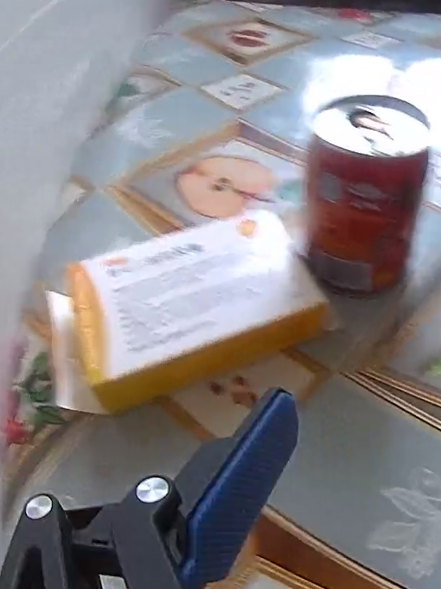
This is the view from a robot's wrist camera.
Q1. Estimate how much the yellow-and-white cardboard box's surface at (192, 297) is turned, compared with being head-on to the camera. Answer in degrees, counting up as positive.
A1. 39

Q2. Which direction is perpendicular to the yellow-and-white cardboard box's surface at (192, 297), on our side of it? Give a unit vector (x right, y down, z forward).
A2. (-0.08, -0.63, -0.78)

